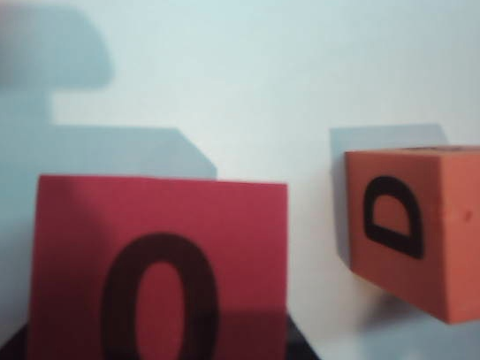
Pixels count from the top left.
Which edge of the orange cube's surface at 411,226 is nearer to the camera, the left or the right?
Right
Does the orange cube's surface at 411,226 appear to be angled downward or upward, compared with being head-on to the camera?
Down
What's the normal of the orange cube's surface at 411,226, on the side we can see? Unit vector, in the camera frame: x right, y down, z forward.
x=-0.95, y=0.09, z=-0.30
